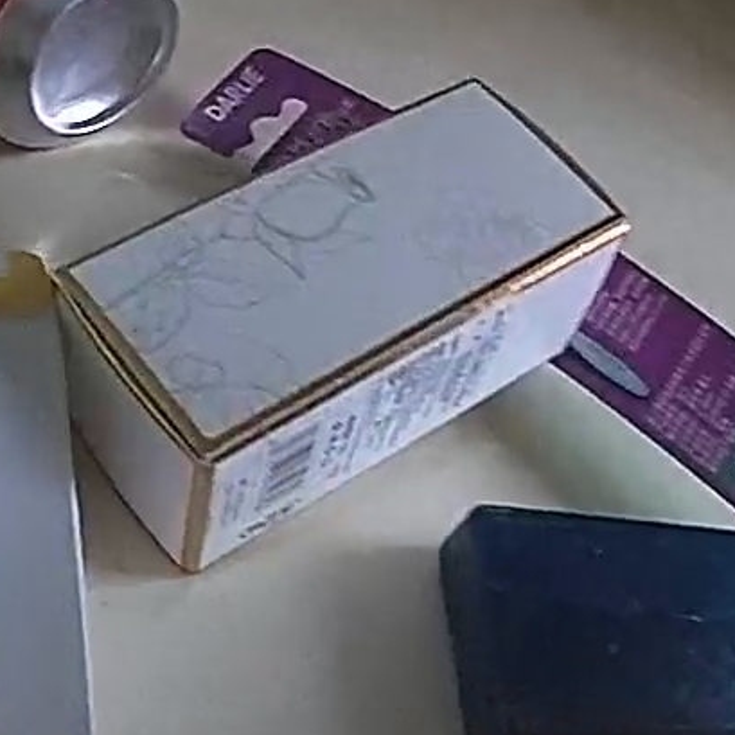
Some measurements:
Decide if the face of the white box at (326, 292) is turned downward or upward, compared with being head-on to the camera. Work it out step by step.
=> Normal (right, down, forward): [0.23, -0.54, -0.81]
Result: Upward
